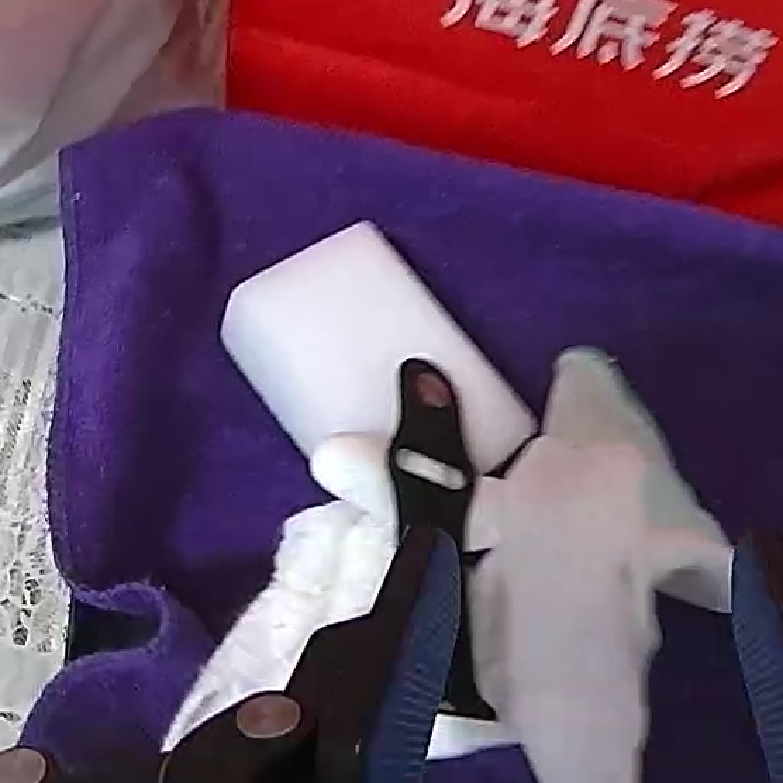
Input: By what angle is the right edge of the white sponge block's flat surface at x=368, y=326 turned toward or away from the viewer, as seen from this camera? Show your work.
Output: Normal (right, down, forward): [0.16, -0.45, -0.88]
Result: Away by 9 degrees
